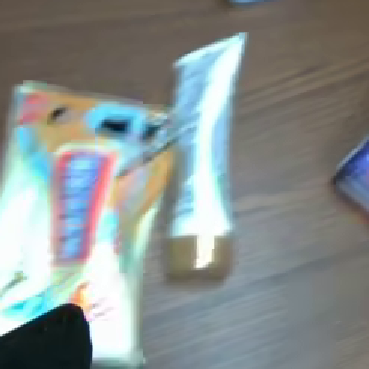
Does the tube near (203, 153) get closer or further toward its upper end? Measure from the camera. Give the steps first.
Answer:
Ends: upper (207, 29); lower (199, 278)
Axis, lower to upper (right, down, forward): [0.04, -0.91, 0.40]
Result: further
